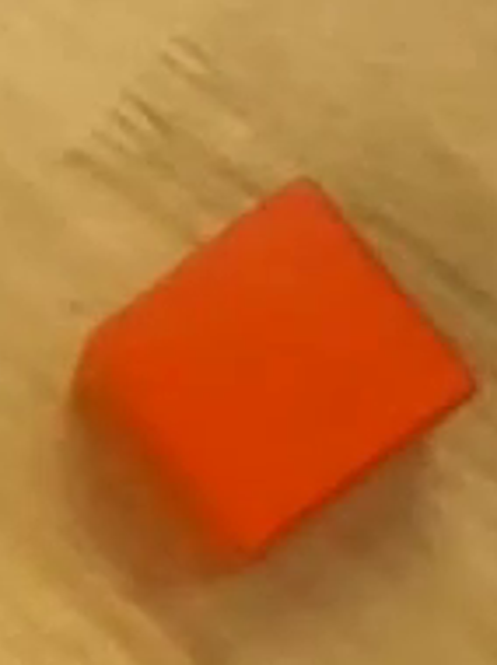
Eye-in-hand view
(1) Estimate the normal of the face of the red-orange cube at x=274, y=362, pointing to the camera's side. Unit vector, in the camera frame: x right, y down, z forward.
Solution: (0.10, -0.20, -0.97)
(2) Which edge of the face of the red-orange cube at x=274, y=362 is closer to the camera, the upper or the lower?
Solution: Lower.
